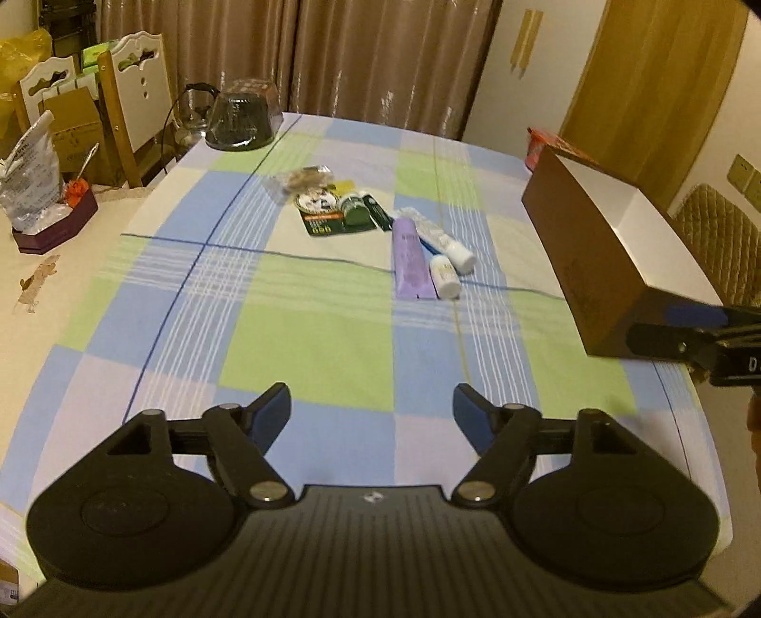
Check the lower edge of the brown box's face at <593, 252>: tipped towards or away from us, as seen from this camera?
towards
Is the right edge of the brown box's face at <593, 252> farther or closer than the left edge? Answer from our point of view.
closer
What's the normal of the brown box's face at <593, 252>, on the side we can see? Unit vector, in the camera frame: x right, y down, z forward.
[-0.99, -0.13, -0.10]
